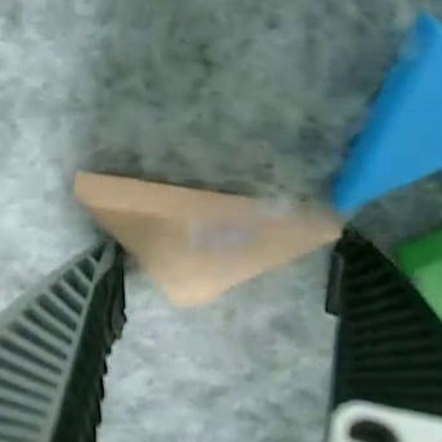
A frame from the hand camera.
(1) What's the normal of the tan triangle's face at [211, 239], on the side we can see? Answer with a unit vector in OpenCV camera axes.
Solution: x=0.16, y=0.55, z=-0.82
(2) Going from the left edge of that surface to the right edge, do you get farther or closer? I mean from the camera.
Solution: Farther.
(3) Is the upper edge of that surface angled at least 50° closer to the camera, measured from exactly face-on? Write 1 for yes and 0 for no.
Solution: 0
